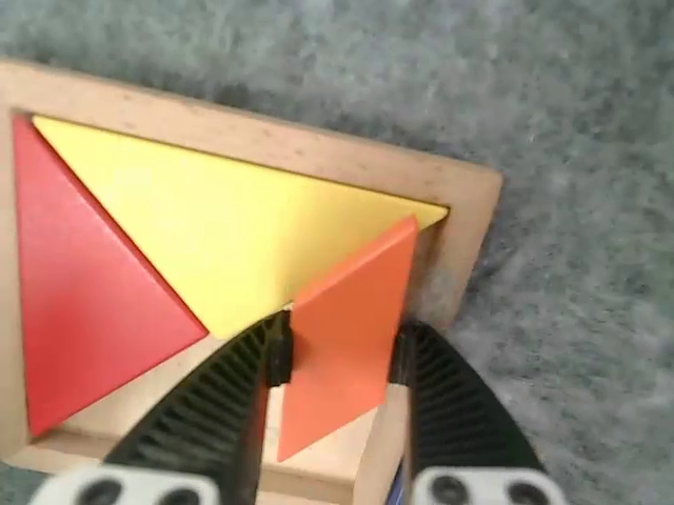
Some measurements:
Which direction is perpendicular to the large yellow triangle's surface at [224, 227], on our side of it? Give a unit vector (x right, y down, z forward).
(-0.05, 0.41, -0.91)
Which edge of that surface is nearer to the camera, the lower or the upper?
upper
